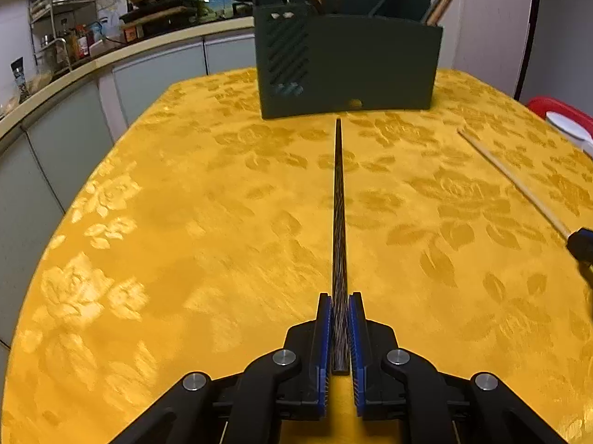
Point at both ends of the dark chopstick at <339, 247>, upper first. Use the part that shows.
<338, 118> and <340, 375>
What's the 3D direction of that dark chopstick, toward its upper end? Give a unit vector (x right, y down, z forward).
x=0.10, y=-0.68, z=0.73
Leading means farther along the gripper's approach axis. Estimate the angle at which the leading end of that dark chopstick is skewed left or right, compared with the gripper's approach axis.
Right by 1 degree.
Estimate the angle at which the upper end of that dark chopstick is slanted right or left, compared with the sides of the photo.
0 degrees.
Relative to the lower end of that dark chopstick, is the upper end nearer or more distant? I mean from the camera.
More distant.
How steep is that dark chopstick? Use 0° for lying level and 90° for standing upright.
1 degree.
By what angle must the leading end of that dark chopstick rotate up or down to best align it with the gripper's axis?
Turn it down by 29 degrees.
